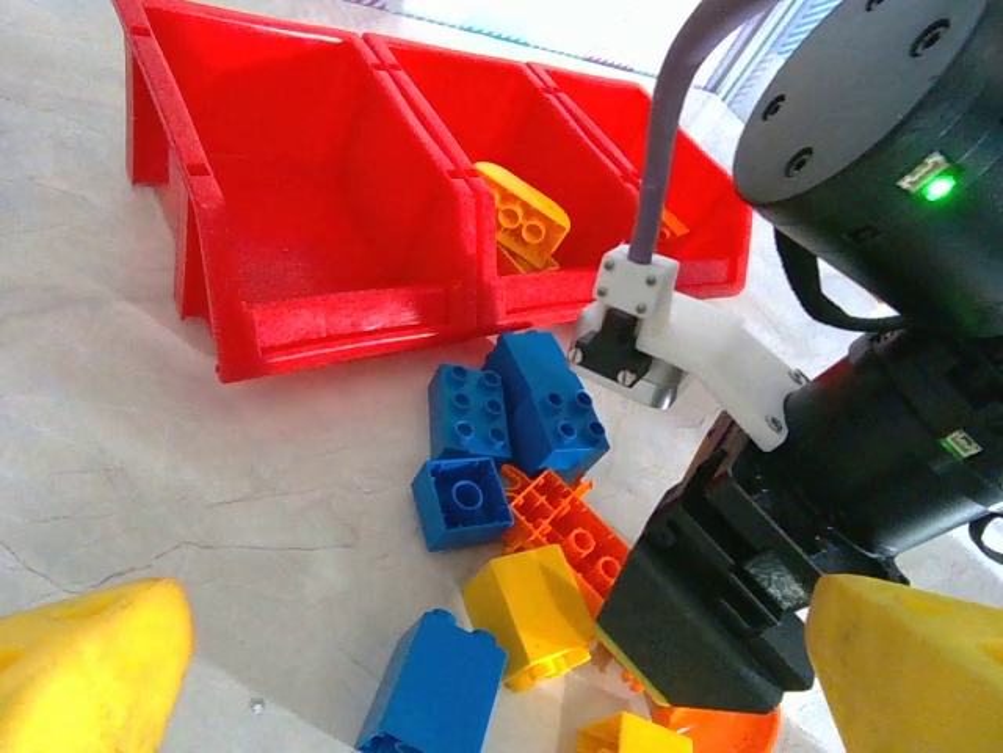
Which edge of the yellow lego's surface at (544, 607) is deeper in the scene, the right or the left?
the right edge
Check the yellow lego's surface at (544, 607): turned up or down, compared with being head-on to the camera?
up
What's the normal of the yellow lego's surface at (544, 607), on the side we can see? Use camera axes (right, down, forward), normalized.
[0.35, -0.62, -0.71]
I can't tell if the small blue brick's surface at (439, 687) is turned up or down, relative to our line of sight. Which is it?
up
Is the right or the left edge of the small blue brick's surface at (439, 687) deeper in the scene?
the right edge
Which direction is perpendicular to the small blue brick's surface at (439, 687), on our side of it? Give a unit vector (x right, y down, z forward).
[0.40, -0.60, -0.69]
